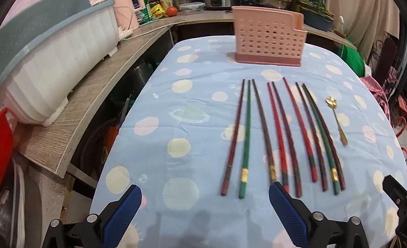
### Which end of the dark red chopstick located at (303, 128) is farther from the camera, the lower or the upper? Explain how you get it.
Ends: lower (315, 182); upper (283, 77)
Axis, upper to lower (right, down, forward): x=-0.13, y=0.76, z=-0.64
Result: upper

